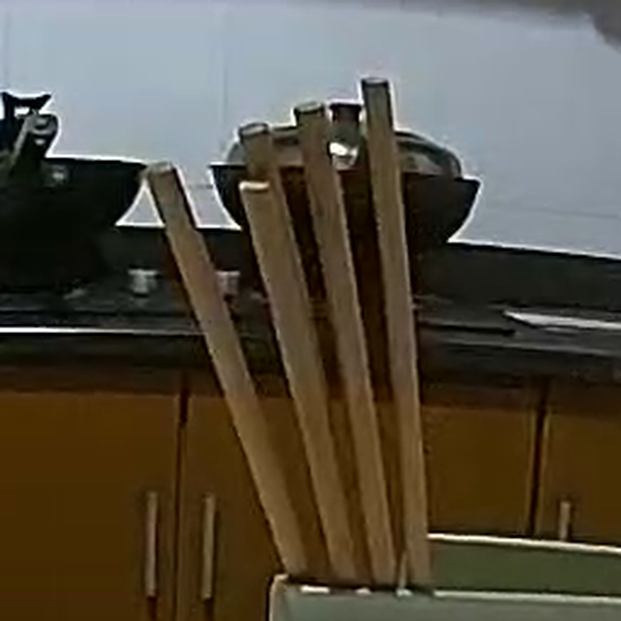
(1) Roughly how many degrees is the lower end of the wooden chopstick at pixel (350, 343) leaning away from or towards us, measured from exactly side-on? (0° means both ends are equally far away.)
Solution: Away by 26°.
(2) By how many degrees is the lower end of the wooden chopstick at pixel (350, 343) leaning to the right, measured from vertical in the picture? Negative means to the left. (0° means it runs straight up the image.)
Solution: 9
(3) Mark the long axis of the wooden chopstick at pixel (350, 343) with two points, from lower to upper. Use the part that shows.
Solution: (387, 584) and (308, 104)
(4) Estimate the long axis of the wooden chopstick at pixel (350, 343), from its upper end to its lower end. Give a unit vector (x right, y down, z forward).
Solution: (0.15, 0.90, 0.41)
